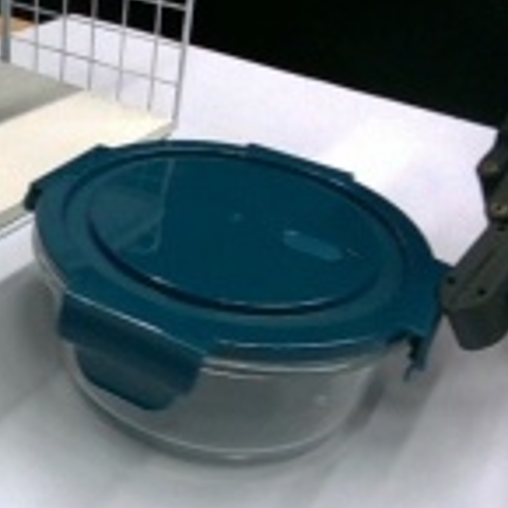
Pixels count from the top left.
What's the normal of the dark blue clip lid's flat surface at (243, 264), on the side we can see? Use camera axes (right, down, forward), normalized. (0.20, -0.83, -0.52)
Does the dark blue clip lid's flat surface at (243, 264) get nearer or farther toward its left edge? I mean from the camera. Nearer
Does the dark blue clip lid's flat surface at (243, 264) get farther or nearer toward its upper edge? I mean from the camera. Farther
